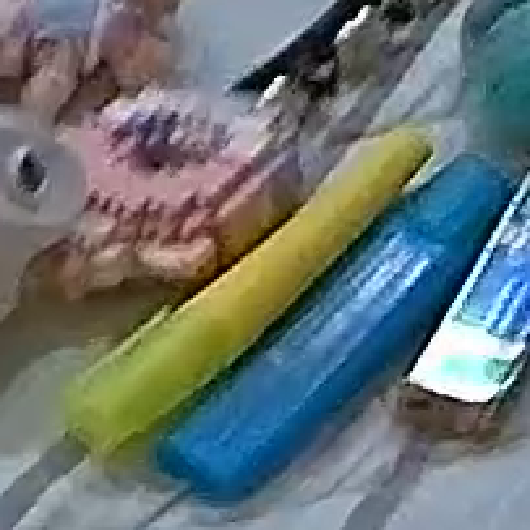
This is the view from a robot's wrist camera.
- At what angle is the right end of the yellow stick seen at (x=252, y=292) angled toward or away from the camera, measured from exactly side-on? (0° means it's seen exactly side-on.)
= 32° away
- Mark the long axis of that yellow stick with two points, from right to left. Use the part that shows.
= (x=422, y=130) and (x=72, y=443)
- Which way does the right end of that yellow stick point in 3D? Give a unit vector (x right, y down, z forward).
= [0.61, -0.59, 0.53]
